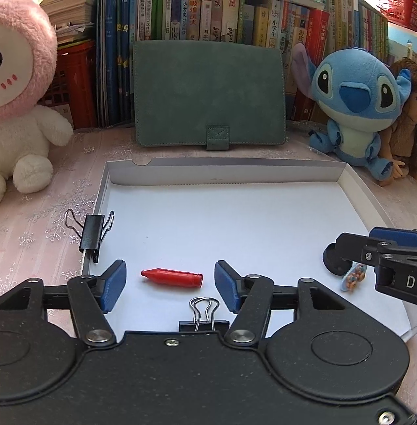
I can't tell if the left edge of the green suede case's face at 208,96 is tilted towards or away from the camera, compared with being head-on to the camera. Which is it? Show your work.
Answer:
Normal (right, down, forward): x=0.24, y=0.30, z=-0.92
Result: towards the camera
